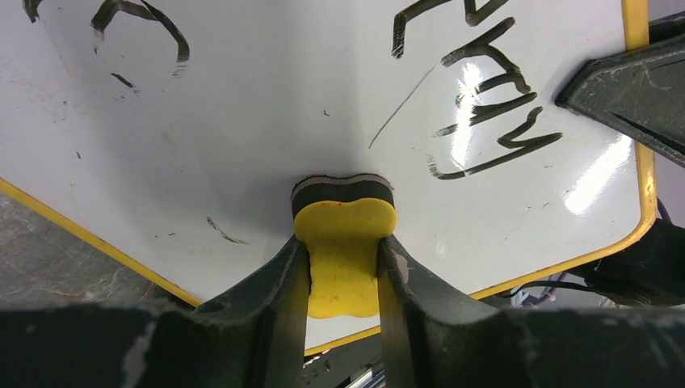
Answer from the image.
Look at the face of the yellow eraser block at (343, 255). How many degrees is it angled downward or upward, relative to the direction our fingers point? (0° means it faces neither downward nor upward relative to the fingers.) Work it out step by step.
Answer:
Normal (right, down, forward): [0.06, 0.53, -0.84]
Fingers: [0.00, -0.77, 0.64]
Result: upward by 18 degrees
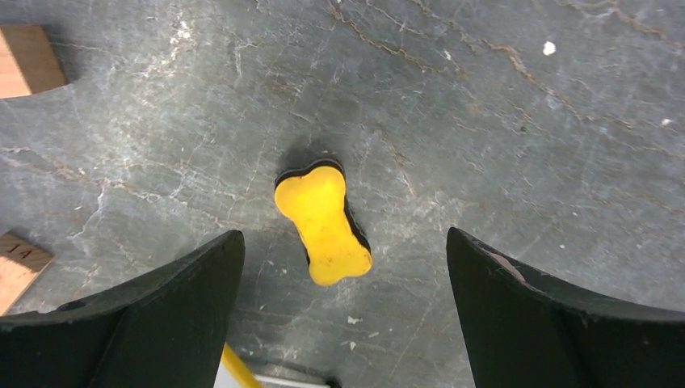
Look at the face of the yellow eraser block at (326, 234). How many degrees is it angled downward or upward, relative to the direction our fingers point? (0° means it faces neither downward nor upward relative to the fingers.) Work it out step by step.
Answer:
Normal (right, down, forward): [0.12, 0.44, -0.89]
Fingers: [0.00, -0.77, 0.64]
Result: upward by 24 degrees
